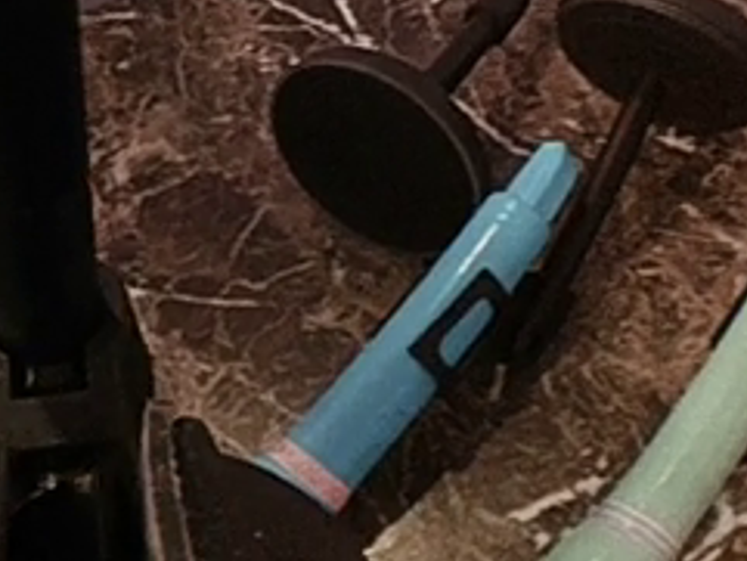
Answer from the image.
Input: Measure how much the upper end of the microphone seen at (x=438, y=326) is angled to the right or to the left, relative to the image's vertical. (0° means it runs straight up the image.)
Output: right by 38°
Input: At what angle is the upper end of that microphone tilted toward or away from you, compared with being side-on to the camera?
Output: away by 14°
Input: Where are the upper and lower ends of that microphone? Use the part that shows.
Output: (x=567, y=148) and (x=297, y=495)
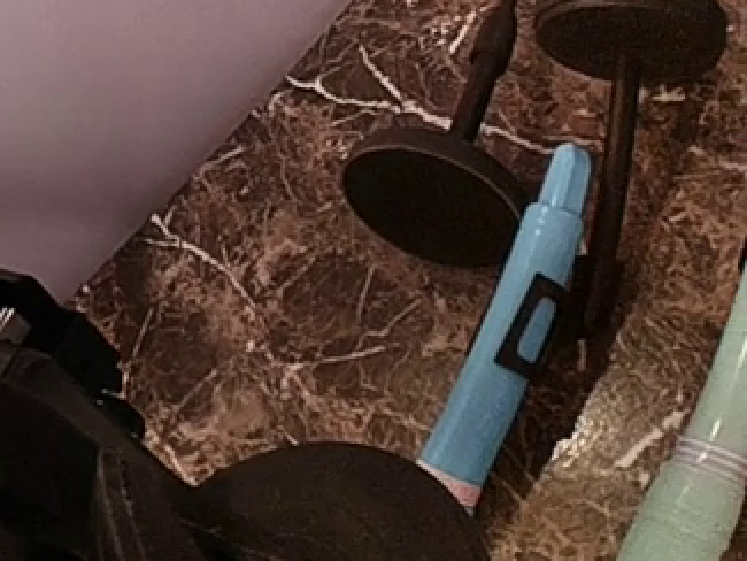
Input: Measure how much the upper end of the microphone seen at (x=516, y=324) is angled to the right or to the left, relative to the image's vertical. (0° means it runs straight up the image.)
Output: right by 22°
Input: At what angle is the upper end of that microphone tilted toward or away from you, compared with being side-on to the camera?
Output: away by 8°
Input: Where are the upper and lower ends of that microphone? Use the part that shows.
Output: (x=577, y=146) and (x=438, y=496)
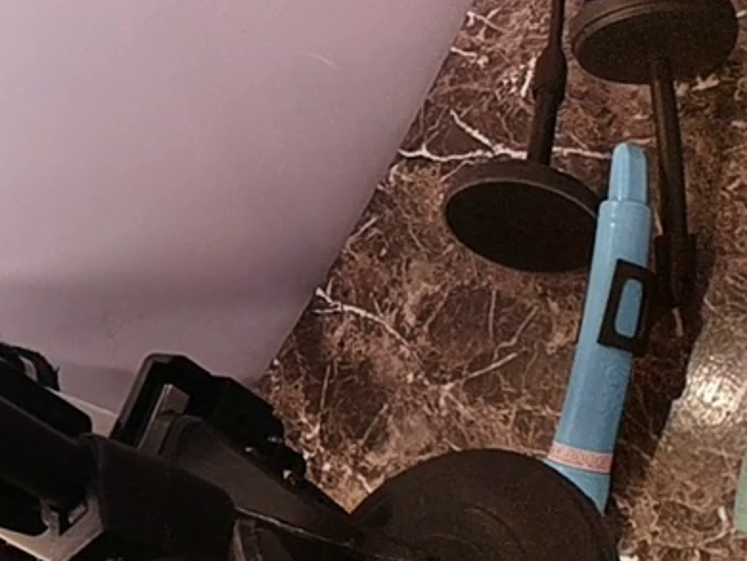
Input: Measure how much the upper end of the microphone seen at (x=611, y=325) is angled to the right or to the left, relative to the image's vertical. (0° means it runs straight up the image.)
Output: right by 9°
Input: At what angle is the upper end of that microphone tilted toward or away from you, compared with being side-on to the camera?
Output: away by 7°
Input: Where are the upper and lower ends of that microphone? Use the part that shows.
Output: (x=630, y=144) and (x=570, y=502)
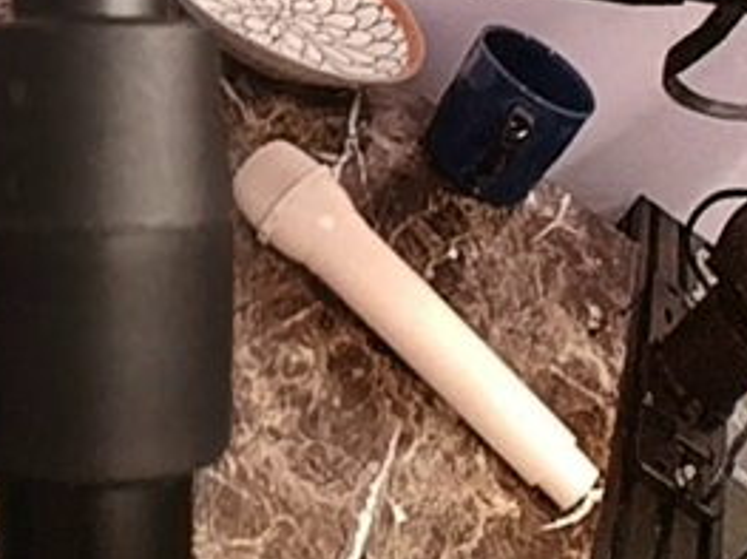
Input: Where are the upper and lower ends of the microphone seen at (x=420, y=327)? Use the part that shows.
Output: (x=249, y=158) and (x=587, y=499)
